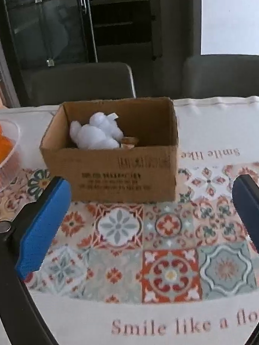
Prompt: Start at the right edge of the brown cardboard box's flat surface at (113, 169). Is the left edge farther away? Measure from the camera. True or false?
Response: true

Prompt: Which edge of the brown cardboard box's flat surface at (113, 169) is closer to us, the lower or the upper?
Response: upper

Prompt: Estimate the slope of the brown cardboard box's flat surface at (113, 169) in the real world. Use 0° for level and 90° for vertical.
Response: 89 degrees

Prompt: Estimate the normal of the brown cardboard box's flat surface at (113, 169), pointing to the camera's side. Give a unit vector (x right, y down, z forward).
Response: [-0.08, 0.76, -0.65]

